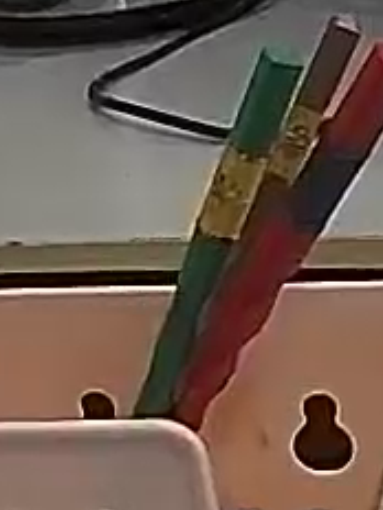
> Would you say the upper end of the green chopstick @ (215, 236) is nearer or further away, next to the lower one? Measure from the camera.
Nearer.
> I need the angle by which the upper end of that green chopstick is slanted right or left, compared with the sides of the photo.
Right by 21°.
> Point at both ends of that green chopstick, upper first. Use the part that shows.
(285, 54) and (148, 419)
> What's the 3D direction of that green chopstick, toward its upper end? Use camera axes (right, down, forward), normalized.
x=0.29, y=-0.82, z=-0.49
